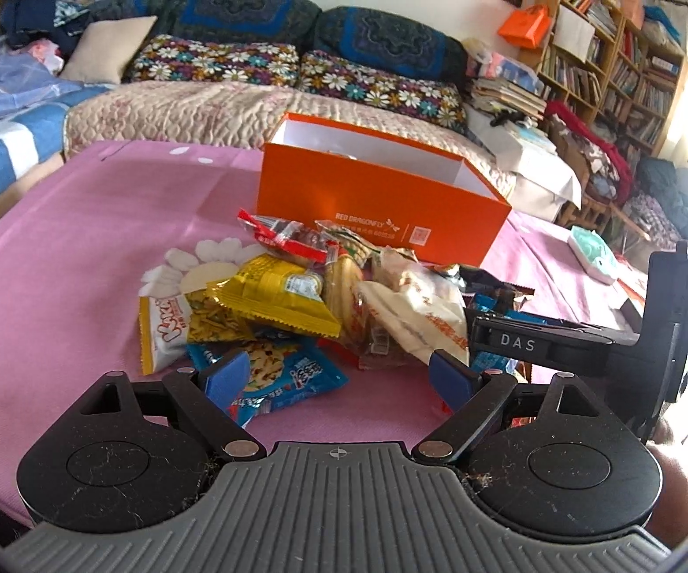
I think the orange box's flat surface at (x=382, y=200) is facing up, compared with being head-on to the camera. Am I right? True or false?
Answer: False
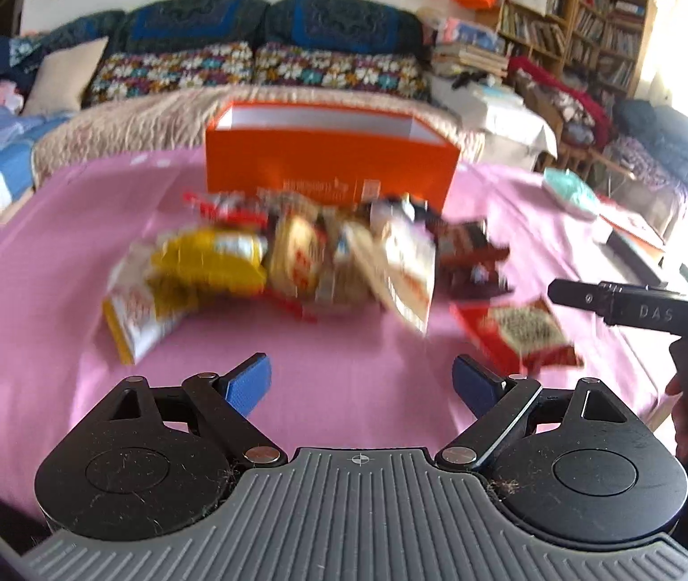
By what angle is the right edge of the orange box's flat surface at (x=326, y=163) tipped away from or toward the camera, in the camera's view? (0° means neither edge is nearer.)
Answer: 6° away from the camera
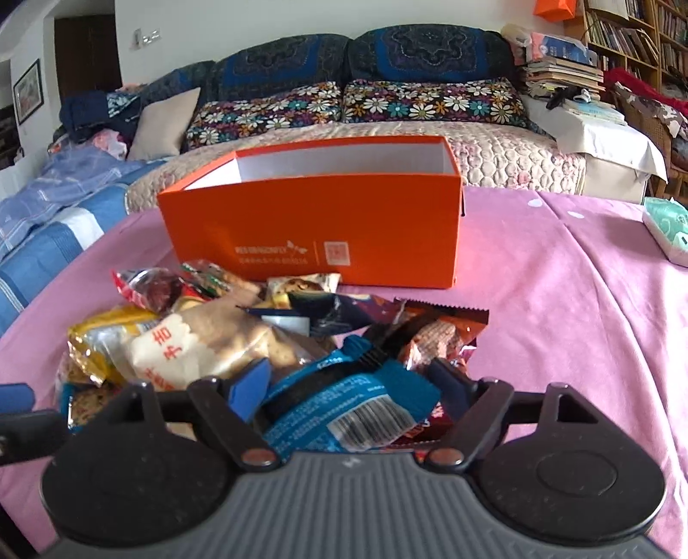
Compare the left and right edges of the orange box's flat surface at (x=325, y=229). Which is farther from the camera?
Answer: The left edge
